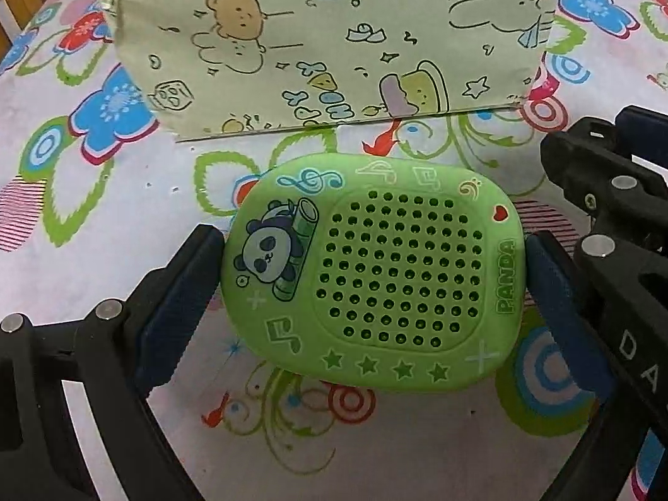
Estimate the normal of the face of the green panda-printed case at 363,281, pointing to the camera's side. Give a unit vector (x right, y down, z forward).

[-0.10, -0.31, -0.95]

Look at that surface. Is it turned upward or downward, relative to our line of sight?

upward

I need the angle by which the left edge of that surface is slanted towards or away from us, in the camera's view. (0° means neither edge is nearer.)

away from us by 2 deg

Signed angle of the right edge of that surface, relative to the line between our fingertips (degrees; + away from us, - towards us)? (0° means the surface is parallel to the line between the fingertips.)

-2

